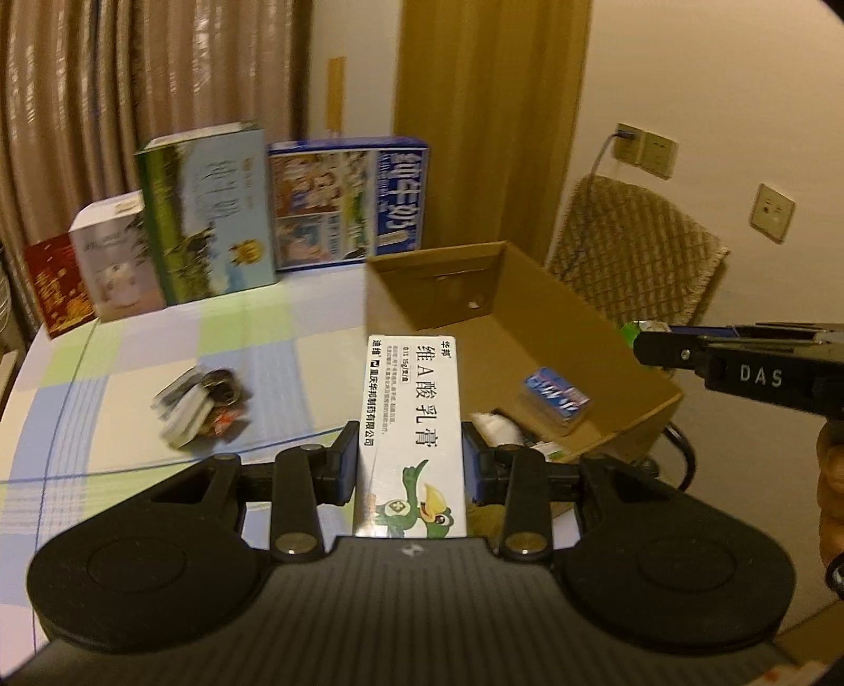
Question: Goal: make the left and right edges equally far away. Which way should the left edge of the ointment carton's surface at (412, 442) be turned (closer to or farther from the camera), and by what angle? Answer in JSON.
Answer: {"turn": "farther", "degrees": 1}

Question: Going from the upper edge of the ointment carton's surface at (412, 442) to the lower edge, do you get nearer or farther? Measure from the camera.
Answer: nearer

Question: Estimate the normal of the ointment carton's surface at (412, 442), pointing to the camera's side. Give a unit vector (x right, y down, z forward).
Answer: (0.04, -0.64, -0.77)

